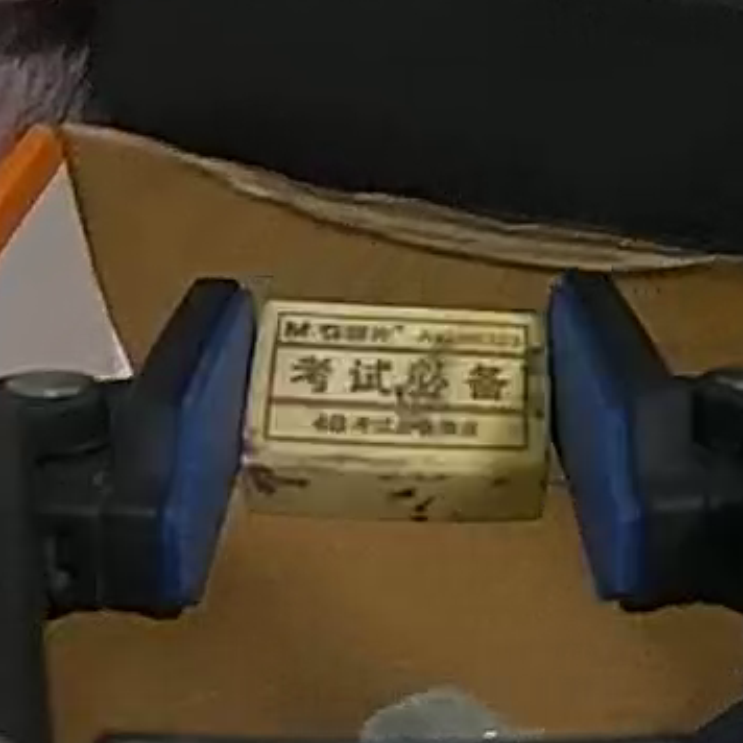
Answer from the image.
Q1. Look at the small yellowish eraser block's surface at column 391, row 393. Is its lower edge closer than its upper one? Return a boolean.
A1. true

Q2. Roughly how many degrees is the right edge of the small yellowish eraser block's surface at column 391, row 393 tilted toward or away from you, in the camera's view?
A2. 0 degrees

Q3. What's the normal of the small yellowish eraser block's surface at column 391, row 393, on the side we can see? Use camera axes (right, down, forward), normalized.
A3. (-0.01, -0.48, -0.88)

